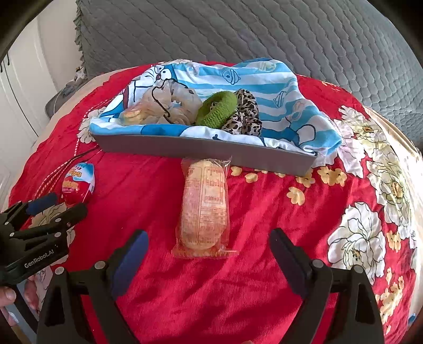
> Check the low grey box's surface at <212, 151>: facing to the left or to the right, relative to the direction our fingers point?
left
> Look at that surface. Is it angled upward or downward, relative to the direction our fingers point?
down
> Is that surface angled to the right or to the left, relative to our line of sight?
left
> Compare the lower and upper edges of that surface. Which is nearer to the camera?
upper
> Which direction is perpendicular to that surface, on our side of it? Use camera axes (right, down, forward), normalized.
[-0.19, 0.79, -0.58]
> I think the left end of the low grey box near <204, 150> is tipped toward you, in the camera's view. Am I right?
no
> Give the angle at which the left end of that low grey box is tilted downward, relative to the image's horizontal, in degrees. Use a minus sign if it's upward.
-7
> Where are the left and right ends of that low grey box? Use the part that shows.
<93, 142> and <314, 168>
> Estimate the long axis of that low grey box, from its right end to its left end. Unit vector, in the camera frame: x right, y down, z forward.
[-0.98, -0.14, 0.13]
